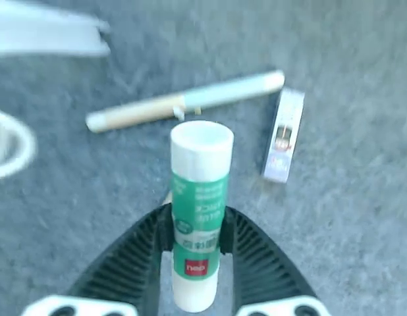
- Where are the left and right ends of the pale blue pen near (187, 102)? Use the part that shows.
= (87, 125) and (284, 79)
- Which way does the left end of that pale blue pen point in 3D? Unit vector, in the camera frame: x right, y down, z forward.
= [-0.97, 0.23, 0.03]
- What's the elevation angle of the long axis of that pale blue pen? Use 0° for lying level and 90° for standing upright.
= 1 degree
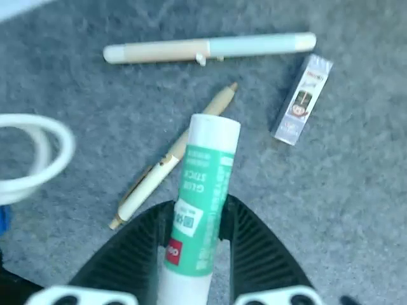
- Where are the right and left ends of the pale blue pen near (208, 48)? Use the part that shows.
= (315, 41) and (103, 56)
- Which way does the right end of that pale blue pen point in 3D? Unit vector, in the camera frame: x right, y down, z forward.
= [1.00, -0.06, -0.04]
